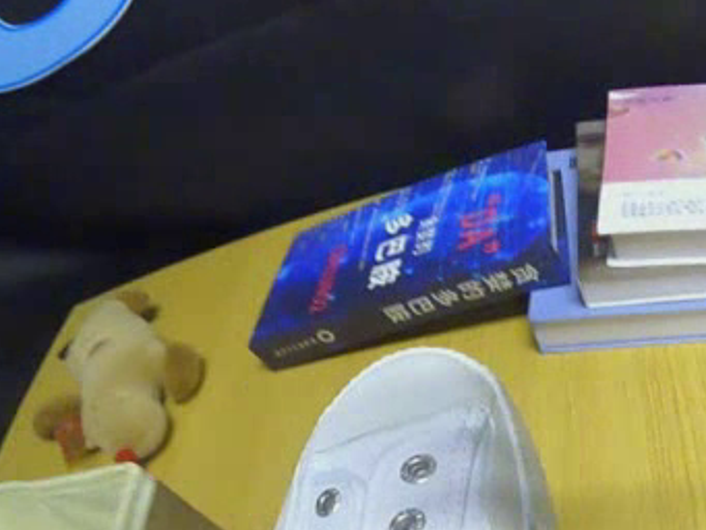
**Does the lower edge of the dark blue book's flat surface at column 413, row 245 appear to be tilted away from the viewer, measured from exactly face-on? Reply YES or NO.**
NO

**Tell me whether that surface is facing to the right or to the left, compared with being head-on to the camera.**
to the left

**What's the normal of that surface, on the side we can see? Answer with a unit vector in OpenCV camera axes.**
(-0.56, -0.70, -0.44)

